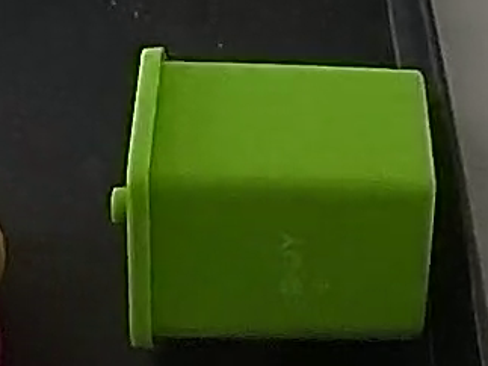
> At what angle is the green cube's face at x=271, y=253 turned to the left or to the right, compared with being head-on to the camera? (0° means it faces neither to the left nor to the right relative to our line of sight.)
Right by 2°
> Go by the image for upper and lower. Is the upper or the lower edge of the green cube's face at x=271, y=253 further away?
Lower
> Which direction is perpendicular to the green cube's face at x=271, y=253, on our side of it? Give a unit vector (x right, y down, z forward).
[0.01, 0.37, -0.93]
